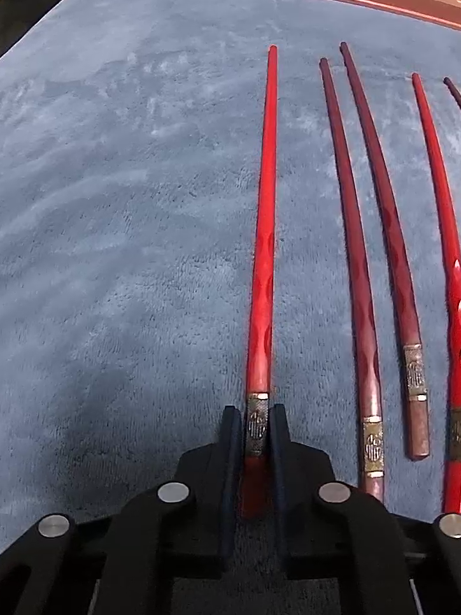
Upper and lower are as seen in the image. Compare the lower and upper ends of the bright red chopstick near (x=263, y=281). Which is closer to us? lower
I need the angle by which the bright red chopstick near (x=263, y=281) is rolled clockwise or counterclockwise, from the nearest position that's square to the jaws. CW by 4 degrees
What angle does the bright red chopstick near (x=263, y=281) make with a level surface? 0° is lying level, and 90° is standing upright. 0 degrees
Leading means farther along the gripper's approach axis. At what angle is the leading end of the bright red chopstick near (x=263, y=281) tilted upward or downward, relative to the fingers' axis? up by 52 degrees
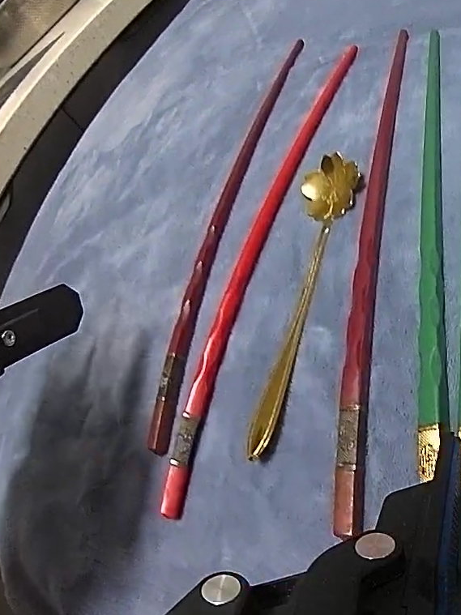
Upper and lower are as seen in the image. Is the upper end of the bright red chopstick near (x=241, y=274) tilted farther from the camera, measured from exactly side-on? yes
